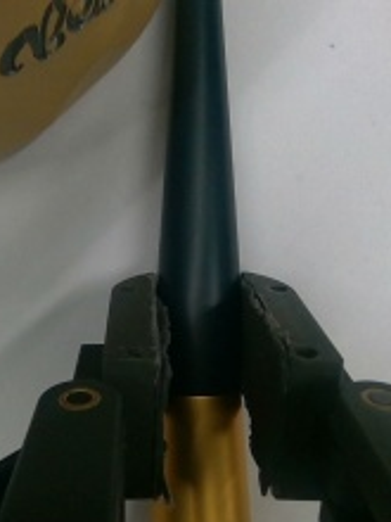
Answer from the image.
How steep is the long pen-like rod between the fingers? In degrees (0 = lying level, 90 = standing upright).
8 degrees
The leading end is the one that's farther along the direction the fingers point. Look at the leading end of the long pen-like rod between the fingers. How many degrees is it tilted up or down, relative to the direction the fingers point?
59 degrees up
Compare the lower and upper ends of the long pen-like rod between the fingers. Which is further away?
upper
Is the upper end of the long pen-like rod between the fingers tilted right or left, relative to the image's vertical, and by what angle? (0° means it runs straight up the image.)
1 degree left
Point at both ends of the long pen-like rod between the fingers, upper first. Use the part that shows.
(198, 0) and (201, 395)
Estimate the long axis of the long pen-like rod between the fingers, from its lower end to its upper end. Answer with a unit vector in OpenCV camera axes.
x=-0.01, y=-0.96, z=0.28
